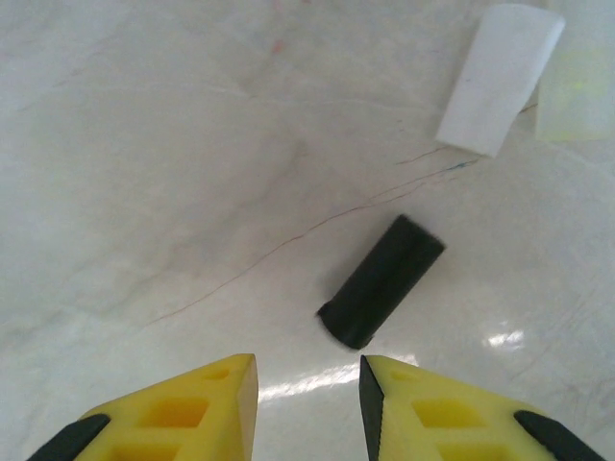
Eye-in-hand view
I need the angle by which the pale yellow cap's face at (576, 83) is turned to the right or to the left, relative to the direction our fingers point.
7 degrees left
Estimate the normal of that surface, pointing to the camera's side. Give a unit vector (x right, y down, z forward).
[-0.11, 0.25, -0.96]
